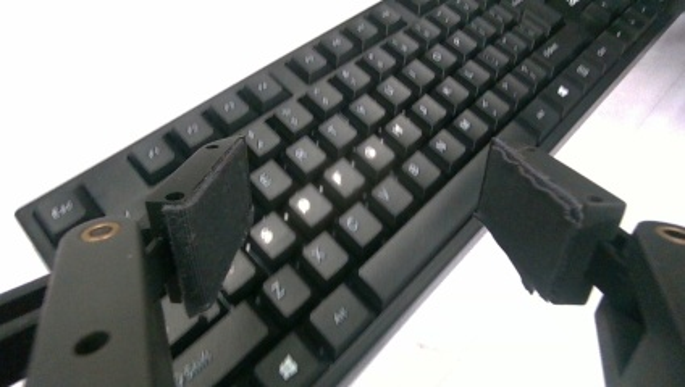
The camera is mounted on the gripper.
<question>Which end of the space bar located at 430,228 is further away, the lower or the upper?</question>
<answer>The upper end.</answer>
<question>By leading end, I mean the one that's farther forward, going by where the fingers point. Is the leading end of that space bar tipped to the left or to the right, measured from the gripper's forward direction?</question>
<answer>Right.</answer>
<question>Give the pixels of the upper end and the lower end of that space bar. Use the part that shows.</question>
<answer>496,154 and 368,298</answer>
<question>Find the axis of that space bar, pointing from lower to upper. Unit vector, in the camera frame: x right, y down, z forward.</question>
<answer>[0.68, -0.62, 0.39]</answer>
